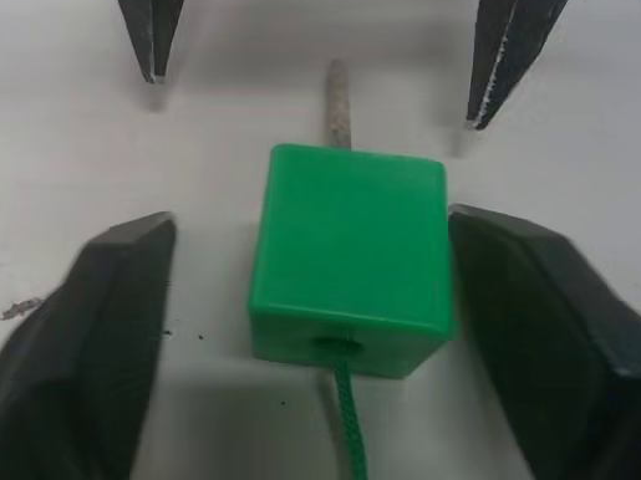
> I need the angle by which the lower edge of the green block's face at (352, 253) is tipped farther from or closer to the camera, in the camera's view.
closer by 28°
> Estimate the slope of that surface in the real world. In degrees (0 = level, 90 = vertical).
2°
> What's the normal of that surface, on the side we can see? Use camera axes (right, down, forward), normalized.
[0.07, -0.48, -0.87]
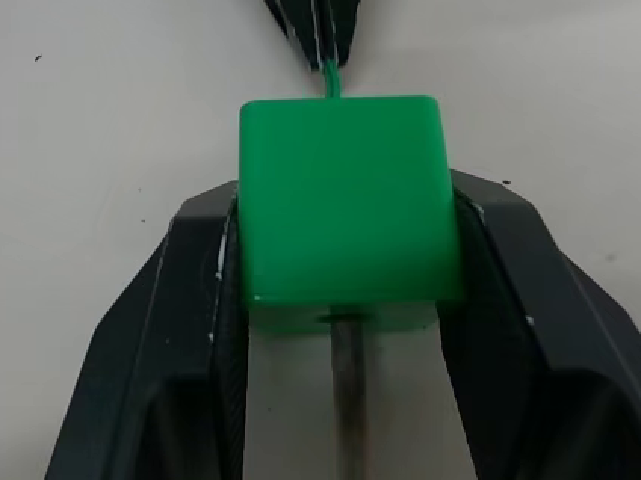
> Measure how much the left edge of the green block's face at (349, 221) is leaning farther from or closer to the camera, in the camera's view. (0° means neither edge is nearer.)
closer by 3°
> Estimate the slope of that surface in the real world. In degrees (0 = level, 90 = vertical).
0°
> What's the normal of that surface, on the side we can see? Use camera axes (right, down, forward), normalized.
[0.01, -0.29, -0.96]
